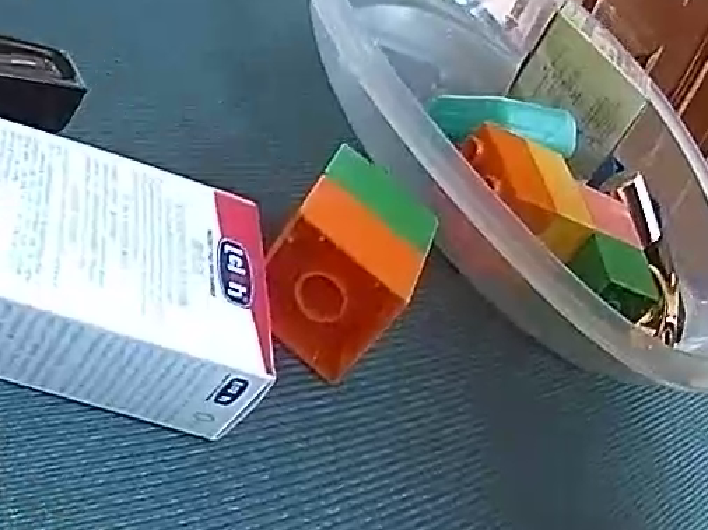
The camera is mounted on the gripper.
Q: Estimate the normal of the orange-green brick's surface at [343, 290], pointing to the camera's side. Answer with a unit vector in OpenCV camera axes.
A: [-0.28, 0.49, -0.83]
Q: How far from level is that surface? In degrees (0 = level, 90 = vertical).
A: 89°
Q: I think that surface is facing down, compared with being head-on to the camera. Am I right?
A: yes
